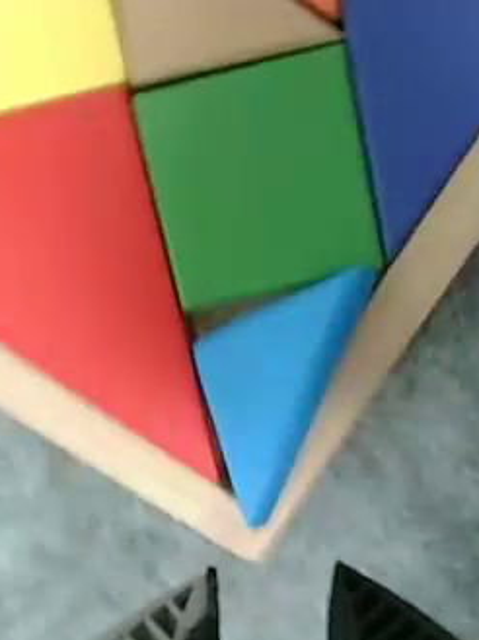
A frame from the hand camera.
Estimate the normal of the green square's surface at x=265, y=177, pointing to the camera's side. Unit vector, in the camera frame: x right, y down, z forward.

(-0.14, 0.09, -0.99)

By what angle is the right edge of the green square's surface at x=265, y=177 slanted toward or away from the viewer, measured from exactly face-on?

6° toward.

